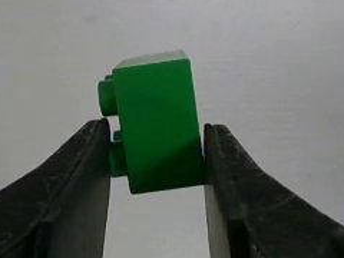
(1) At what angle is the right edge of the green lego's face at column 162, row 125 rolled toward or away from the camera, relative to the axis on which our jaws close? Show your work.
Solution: Normal (right, down, forward): (-0.01, 0.13, -0.99)
Line between the fingertips: (1.00, -0.01, -0.01)
Result: 0°
